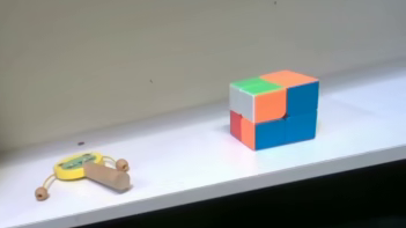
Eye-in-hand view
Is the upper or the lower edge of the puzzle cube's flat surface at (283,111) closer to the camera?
Upper.
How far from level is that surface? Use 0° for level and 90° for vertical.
89 degrees.
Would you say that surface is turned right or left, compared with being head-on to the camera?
Right.
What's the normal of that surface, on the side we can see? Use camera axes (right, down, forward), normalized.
x=0.32, y=0.29, z=-0.90
